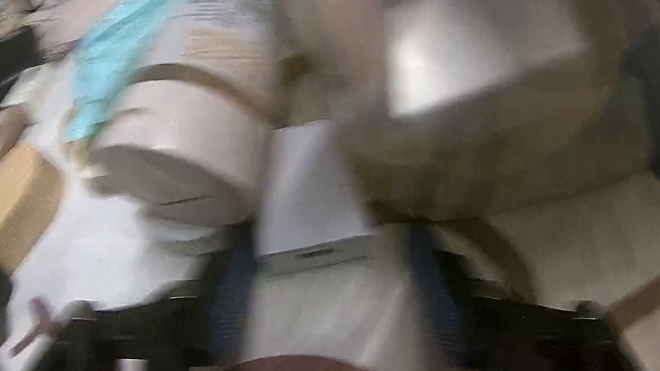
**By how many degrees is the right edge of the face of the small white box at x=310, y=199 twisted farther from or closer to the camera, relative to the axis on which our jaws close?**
4° closer

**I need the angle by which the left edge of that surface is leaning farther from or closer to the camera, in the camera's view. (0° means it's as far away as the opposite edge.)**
7° farther

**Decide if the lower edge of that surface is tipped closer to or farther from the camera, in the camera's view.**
Closer

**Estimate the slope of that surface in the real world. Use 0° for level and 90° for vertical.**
7°

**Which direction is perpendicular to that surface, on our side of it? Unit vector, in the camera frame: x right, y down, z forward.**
x=-0.06, y=-0.53, z=-0.84

